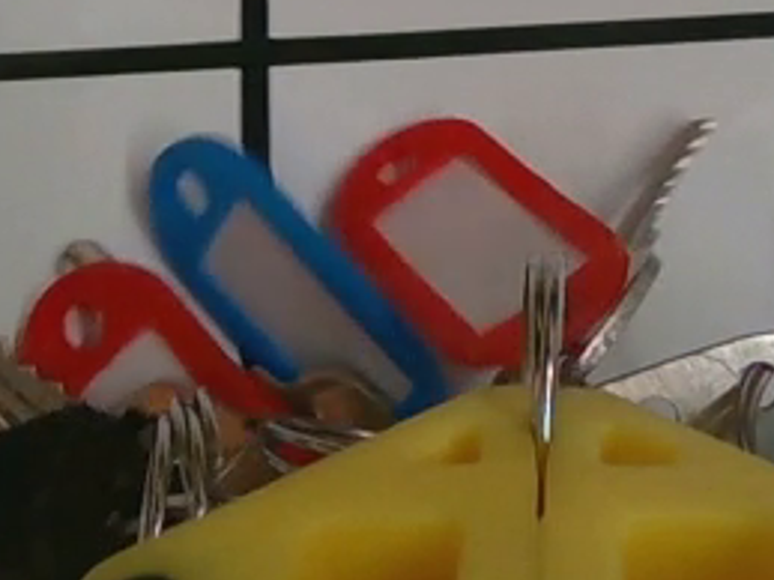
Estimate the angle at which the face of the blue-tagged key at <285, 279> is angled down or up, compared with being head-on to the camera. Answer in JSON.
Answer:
{"direction": "up", "degrees": 8}
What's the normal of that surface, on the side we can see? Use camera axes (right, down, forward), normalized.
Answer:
[-0.03, -0.14, -0.99]
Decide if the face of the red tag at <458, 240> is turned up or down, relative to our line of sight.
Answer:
up
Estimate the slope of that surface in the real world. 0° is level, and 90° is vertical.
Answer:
1°
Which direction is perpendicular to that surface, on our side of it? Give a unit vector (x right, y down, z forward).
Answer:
[-0.02, -0.15, -0.99]
